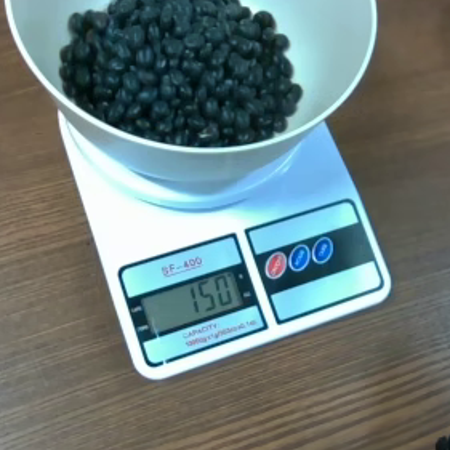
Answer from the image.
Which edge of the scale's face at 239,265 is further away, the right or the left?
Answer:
the right edge
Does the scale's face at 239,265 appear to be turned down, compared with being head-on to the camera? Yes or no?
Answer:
no
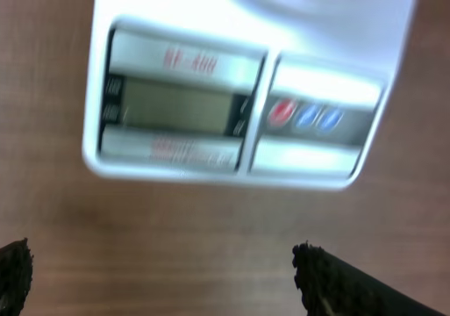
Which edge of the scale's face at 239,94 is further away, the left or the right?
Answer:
the right edge
